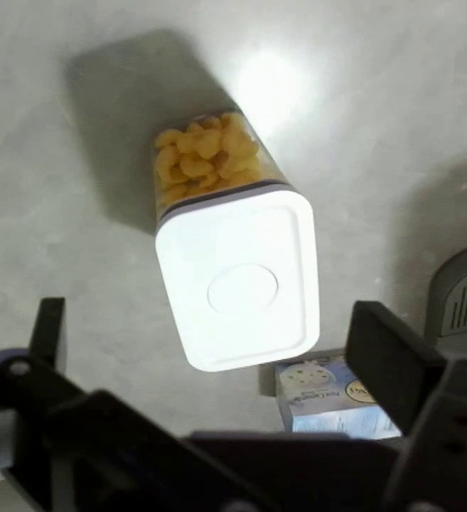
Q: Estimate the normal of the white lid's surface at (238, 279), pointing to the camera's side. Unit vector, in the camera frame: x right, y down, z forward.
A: (0.20, 0.60, -0.77)
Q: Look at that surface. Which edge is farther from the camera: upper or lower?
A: lower
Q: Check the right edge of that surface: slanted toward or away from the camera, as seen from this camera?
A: away
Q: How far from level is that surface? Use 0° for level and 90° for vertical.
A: 1°
